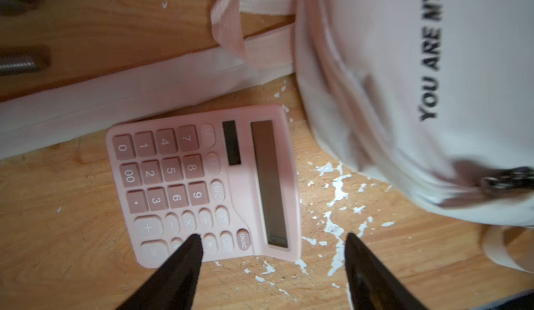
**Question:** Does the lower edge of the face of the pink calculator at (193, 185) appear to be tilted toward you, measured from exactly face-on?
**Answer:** nope

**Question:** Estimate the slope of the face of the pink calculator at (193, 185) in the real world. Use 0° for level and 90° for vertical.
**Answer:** 8 degrees

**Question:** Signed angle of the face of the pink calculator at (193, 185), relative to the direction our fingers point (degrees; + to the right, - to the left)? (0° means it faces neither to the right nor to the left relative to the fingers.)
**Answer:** -1

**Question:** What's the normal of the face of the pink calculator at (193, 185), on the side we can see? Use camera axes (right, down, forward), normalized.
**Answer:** [-0.02, 0.23, -0.97]

